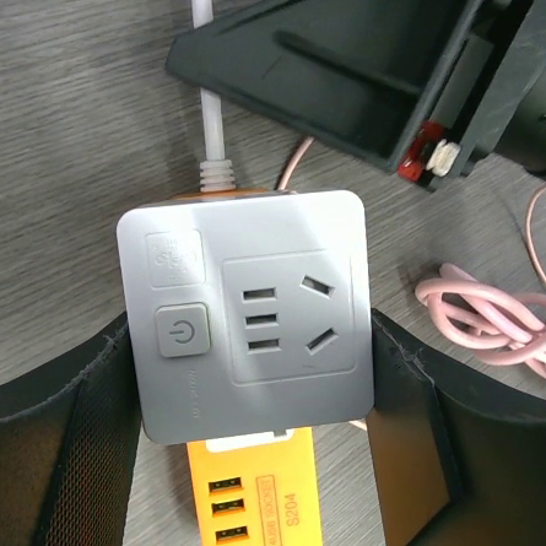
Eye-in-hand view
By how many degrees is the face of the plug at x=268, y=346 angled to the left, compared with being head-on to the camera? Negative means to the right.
-5
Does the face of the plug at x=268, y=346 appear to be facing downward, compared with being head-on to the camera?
Yes.
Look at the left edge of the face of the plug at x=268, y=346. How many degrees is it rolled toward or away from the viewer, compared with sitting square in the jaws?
5° toward the viewer.
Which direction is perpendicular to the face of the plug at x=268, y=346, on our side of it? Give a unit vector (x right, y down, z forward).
x=0.10, y=0.14, z=-0.98
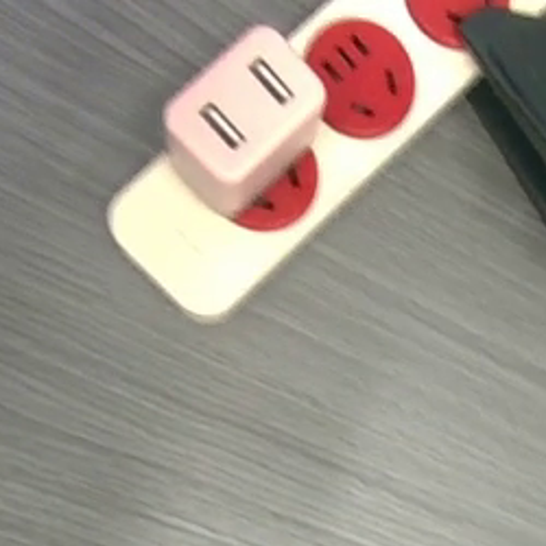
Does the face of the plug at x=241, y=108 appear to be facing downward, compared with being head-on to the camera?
No.
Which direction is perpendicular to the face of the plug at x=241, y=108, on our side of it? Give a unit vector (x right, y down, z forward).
x=0.08, y=-0.10, z=-0.99
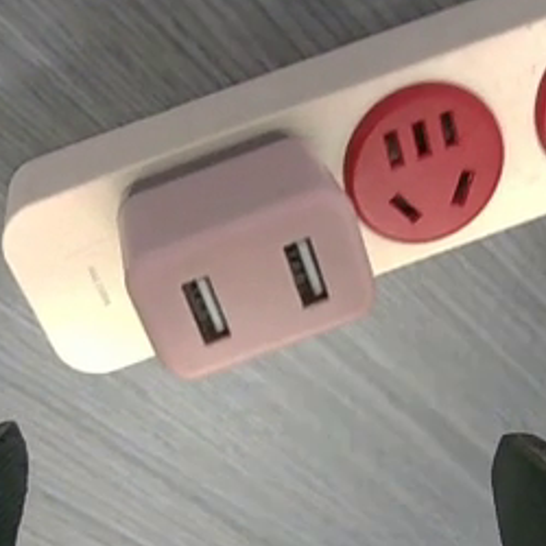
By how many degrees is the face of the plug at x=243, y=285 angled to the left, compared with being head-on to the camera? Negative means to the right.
-5
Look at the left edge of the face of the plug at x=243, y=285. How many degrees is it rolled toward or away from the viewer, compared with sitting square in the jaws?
7° toward the viewer.
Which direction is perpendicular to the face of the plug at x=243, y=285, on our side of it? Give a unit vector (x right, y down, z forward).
x=0.12, y=0.30, z=-0.95
